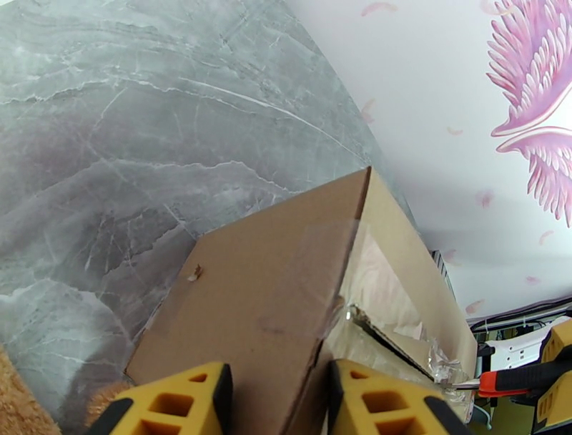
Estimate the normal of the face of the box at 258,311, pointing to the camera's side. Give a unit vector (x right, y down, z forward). [-0.66, -0.62, -0.42]
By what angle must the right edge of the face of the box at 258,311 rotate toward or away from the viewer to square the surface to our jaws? Turn it away from the viewer by 42°
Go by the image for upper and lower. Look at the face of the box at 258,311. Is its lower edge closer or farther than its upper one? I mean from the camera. Closer
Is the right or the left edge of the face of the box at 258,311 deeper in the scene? The left edge
